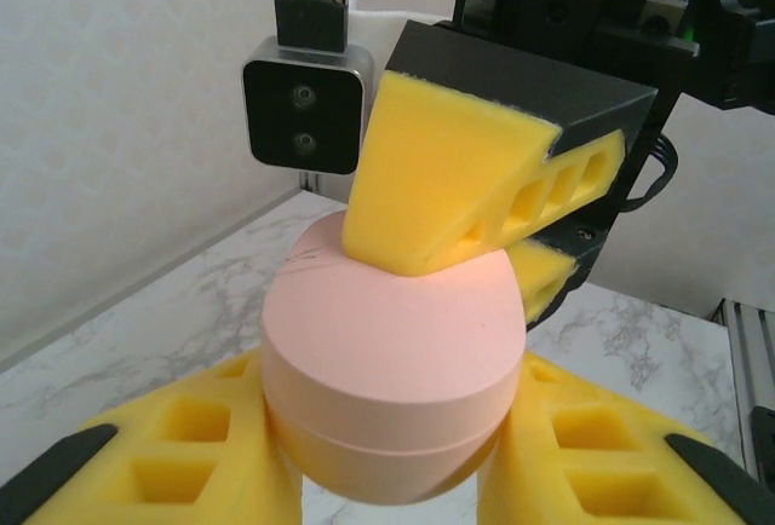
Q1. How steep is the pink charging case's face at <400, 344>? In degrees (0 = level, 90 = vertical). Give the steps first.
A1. Normal (right, down, forward): x=0.05, y=-0.79, z=-0.61
Up: x=0.06, y=-0.82, z=-0.57
Result: 3°

